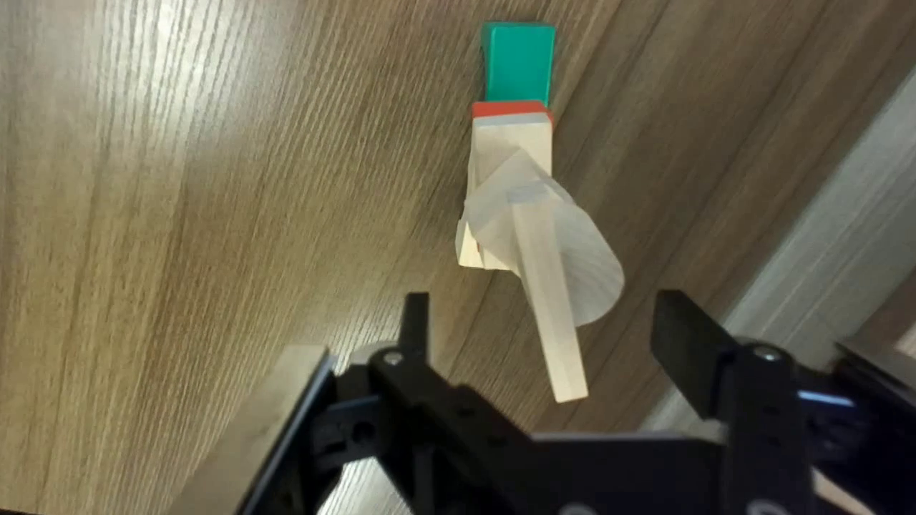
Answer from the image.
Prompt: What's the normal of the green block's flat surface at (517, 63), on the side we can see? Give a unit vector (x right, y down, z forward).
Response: (0.02, 0.46, -0.89)

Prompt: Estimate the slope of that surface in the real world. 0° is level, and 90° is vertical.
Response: 4°

